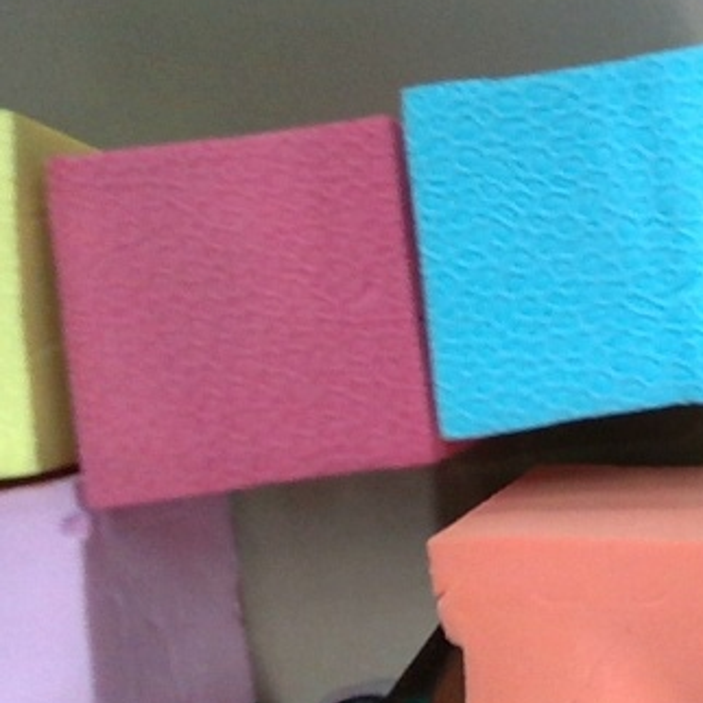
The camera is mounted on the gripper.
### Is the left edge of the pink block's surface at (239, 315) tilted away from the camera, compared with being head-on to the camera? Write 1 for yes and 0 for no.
1

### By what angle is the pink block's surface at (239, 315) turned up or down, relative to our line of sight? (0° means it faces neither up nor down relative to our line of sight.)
Up by 4°.

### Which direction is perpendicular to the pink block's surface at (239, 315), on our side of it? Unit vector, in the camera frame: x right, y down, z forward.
x=-0.36, y=-0.02, z=-0.93

